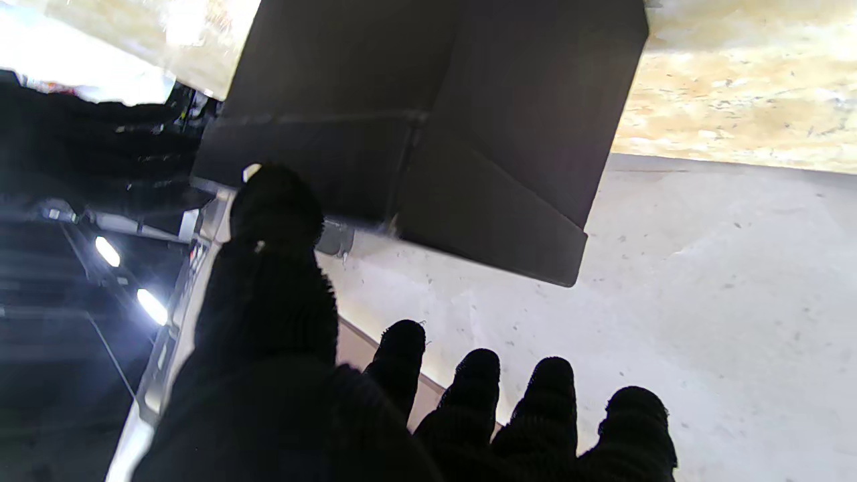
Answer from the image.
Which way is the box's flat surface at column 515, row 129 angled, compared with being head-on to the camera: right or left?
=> Right
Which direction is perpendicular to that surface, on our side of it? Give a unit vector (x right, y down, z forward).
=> (0.71, 0.14, -0.69)
